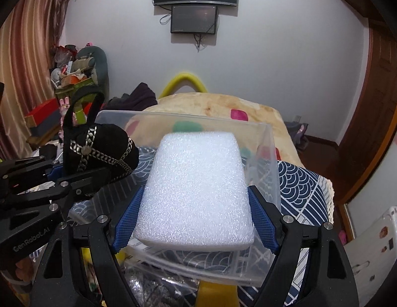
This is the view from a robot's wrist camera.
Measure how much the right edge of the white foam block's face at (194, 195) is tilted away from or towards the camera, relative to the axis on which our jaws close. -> 7 degrees towards
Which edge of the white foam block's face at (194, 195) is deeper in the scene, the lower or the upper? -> Upper
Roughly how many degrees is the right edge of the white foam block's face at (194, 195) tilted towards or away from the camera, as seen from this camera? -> 8 degrees towards
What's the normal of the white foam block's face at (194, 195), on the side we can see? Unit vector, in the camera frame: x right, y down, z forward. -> x=-0.10, y=-0.71, z=-0.69
